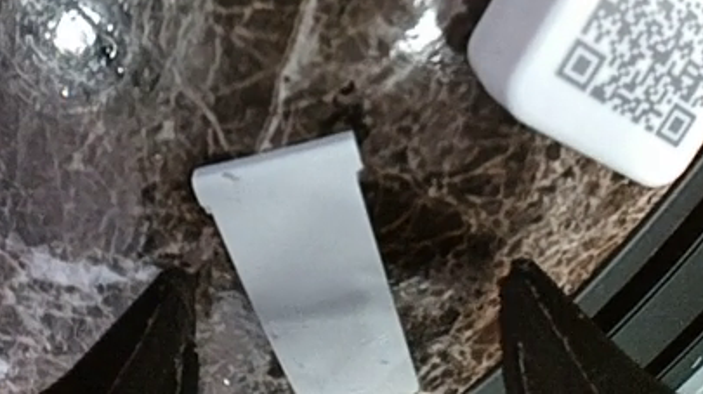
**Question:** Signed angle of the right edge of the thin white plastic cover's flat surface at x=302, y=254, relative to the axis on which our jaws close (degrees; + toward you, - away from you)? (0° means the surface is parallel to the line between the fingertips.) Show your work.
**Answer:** Normal (right, down, forward): x=0.14, y=0.52, z=-0.84
Line between the fingertips: x=1.00, y=-0.02, z=0.00
Result: -7

